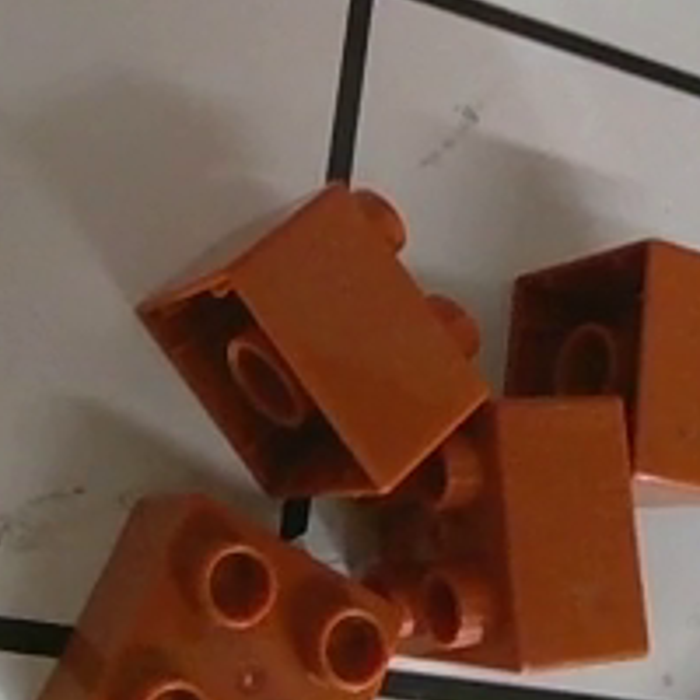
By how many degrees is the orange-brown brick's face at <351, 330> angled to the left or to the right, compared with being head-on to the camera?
25 deg right

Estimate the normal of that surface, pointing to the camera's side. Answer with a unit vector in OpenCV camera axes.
(0.42, -0.12, -0.90)

